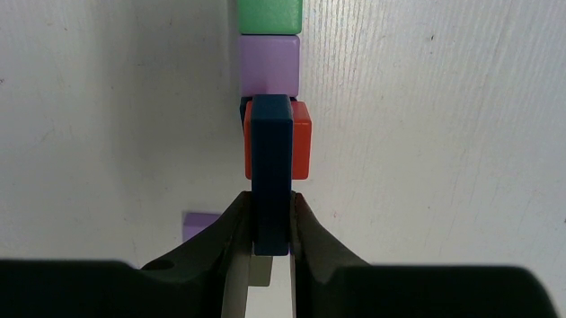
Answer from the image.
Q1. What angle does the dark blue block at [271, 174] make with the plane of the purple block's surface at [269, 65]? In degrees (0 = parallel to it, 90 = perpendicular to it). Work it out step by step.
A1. Ends: upper [270, 94]; lower [273, 255]
Axis, lower to upper (right, down, forward): [0.00, -0.90, -0.44]
Other normal: [0.05, 0.43, -0.90]
Result: 0°

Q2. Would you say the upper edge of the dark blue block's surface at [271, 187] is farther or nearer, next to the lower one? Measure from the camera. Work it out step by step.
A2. Normal (right, down, forward): [0.04, 0.45, -0.89]
Result: nearer

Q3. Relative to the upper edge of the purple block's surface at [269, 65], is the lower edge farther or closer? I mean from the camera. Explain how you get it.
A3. Normal (right, down, forward): [0.05, 0.43, -0.90]
Result: farther

